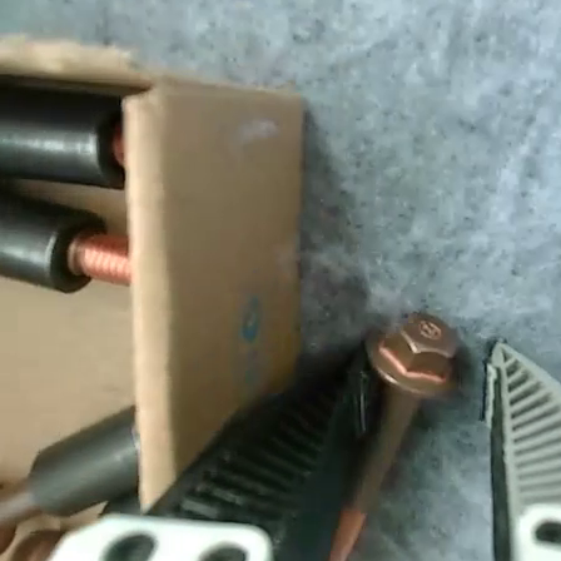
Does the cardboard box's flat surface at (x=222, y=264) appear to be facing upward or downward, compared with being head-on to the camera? down
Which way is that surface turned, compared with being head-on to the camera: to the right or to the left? right
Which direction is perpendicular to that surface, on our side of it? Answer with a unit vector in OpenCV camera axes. [0.93, 0.12, -0.36]
